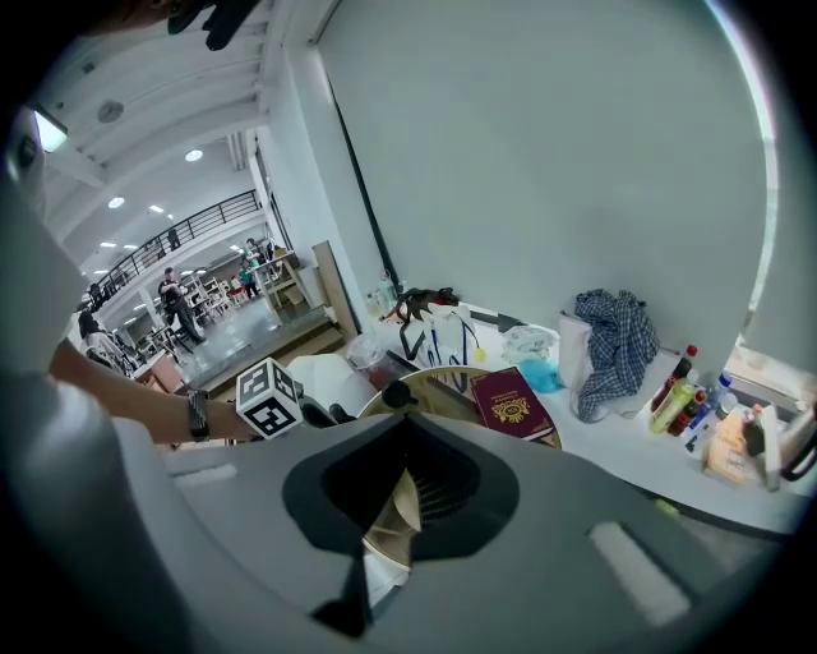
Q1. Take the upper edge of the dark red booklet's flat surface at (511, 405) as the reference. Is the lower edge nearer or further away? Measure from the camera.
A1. nearer

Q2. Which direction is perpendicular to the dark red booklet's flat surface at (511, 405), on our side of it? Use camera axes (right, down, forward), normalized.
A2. (-0.27, -0.82, -0.51)

